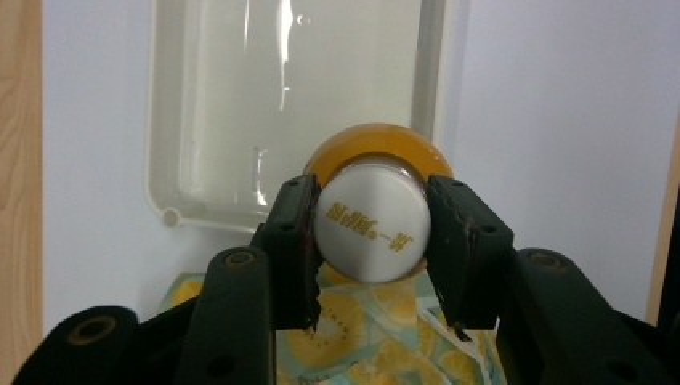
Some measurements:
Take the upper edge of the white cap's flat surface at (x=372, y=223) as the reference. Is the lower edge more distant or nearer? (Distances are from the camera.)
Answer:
More distant.
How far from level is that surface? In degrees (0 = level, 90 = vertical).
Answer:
5 degrees.
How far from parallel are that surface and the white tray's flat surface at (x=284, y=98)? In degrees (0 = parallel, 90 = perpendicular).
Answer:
5 degrees.
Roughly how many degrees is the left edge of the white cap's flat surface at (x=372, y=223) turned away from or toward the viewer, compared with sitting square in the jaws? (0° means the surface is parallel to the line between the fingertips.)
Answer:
Away from the viewer by 6 degrees.
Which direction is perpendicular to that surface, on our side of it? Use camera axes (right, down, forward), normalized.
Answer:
x=-0.10, y=0.17, z=-0.98
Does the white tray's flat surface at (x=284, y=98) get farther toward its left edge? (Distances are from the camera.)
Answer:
Yes.
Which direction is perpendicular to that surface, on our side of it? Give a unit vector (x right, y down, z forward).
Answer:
x=-0.12, y=0.08, z=-0.99
